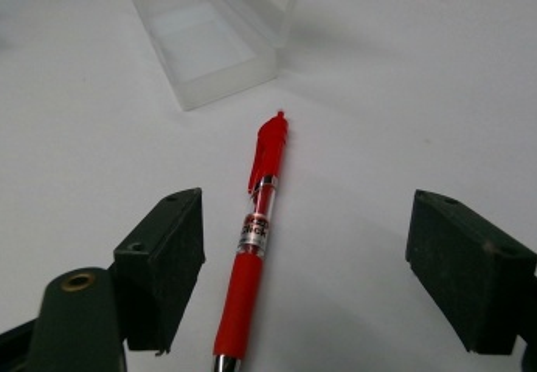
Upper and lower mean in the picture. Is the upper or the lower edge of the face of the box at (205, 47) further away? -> Upper.
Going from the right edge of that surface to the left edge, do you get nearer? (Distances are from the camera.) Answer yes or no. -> No.
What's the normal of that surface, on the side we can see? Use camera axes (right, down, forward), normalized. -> [-0.15, -0.63, -0.76]
